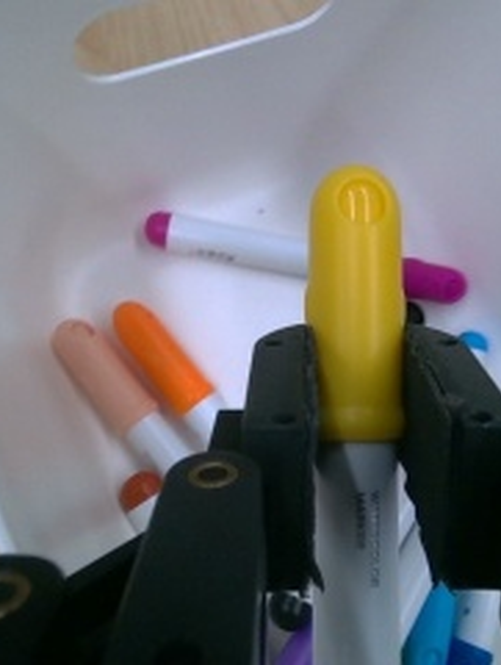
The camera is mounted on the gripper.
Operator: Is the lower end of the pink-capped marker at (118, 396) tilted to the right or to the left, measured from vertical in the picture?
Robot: right
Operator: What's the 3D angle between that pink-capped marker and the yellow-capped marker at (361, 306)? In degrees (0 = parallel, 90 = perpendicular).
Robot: 45 deg
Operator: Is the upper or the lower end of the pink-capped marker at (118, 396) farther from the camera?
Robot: upper
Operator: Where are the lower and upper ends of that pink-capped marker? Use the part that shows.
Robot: (174, 466) and (59, 324)
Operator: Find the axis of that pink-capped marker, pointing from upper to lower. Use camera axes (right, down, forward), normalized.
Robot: [0.63, 0.77, -0.09]
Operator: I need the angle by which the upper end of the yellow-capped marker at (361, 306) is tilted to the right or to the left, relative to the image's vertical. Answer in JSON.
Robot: {"direction": "right", "degrees": 2}
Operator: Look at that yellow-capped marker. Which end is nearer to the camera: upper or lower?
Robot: lower
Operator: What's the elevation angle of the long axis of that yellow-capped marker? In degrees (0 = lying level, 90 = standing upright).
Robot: 2 deg
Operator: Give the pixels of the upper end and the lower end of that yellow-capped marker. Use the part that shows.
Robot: (366, 167) and (356, 442)
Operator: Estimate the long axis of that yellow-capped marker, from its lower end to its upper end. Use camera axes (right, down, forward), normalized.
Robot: [0.08, -0.96, 0.25]
